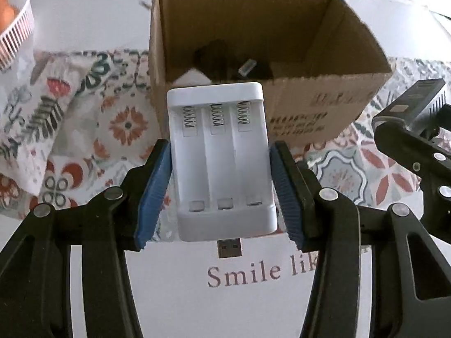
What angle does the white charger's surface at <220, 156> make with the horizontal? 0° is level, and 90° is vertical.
13 degrees
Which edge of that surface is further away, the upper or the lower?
upper
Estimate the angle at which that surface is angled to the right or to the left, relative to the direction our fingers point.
right by 4 degrees
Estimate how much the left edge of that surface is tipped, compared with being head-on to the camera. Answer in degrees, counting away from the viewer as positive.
-4
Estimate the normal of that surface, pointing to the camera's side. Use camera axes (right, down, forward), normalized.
[0.09, -0.10, -0.99]
